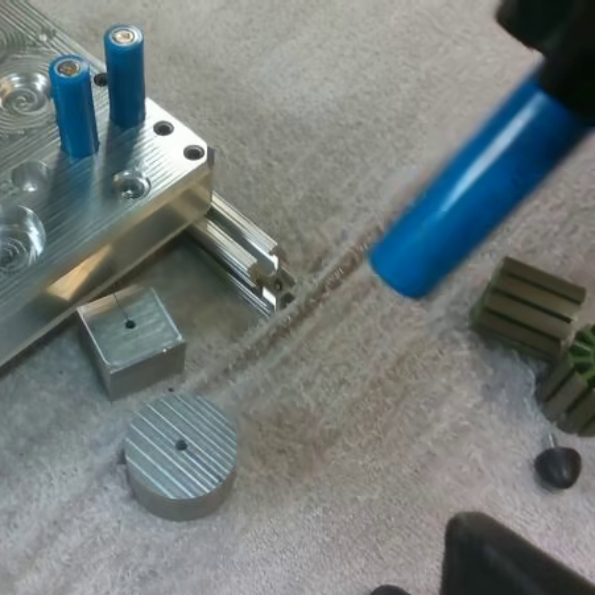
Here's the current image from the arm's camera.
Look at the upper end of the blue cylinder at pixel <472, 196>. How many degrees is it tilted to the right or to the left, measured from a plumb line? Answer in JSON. {"direction": "right", "degrees": 19}
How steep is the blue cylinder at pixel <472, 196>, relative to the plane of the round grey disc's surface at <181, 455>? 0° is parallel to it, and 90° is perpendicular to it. 58°
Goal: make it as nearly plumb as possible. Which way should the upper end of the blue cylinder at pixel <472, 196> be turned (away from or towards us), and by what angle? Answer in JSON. {"turn": "towards", "degrees": 27}
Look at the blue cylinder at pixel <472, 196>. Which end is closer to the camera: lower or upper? the upper end
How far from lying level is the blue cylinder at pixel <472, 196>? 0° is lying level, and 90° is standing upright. 58°
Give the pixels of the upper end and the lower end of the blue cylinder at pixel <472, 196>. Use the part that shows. <563, 97> and <389, 285>
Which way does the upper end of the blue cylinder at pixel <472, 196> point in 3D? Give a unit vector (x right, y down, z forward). x=0.55, y=-0.67, z=-0.50
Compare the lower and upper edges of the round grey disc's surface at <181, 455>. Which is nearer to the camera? the lower edge
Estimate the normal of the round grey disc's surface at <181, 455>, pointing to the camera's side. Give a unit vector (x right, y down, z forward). x=0.13, y=-0.54, z=-0.83
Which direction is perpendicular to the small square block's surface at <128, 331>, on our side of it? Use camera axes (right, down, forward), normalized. x=0.13, y=-0.54, z=-0.83
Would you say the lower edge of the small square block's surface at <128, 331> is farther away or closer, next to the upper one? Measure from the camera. closer
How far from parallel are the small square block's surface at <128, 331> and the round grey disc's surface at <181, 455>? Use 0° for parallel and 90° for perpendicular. 0°
